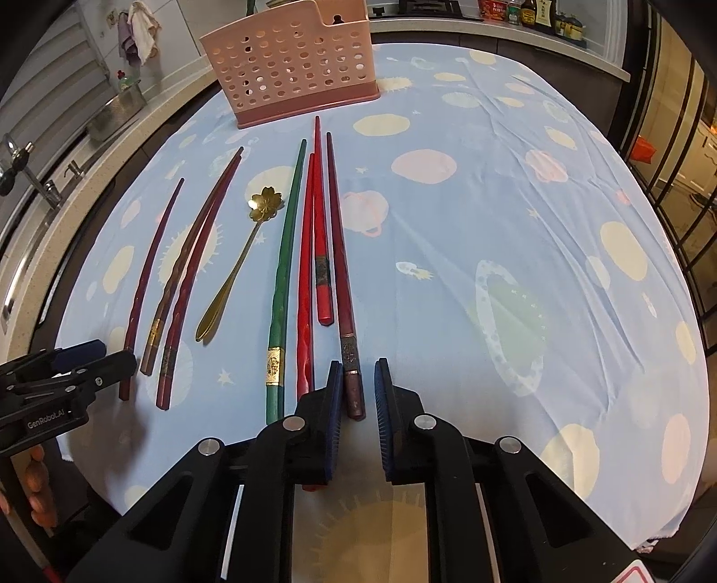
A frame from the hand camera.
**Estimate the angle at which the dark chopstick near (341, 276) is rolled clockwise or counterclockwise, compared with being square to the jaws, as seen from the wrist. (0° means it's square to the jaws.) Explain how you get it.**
Ends: upper (328, 132); lower (357, 421)
Axis, lower to upper (right, down, forward): [-0.12, -0.85, 0.51]
Fingers: [0.00, -0.22, 0.98]
Result: 10° counterclockwise.

